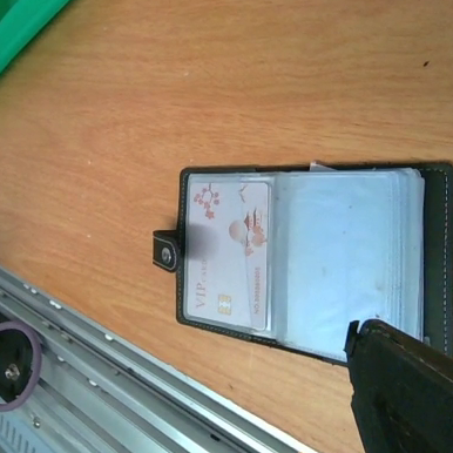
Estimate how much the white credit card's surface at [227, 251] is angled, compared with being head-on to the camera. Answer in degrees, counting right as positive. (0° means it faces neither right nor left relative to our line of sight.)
-31
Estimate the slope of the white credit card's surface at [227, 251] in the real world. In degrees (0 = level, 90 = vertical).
1 degree
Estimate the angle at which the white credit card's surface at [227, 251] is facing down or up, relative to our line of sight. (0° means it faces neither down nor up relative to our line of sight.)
4 degrees down
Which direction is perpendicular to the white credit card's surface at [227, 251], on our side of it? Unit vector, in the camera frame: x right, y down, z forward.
x=-0.51, y=0.02, z=-0.86
